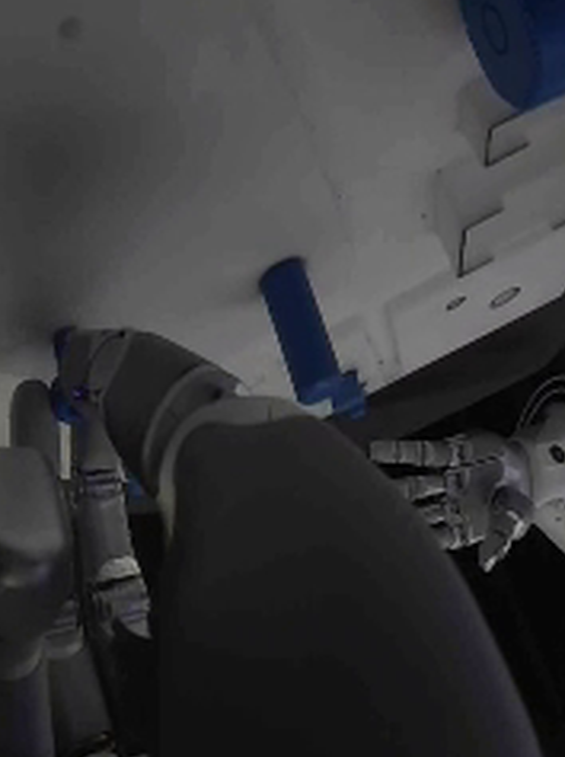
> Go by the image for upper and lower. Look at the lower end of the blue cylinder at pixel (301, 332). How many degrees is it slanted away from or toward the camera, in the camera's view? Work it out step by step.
Ends: lower (323, 400); upper (277, 264)
Axis, upper to lower (right, down, forward): (0.35, 0.91, -0.24)
Result: 18° toward the camera.
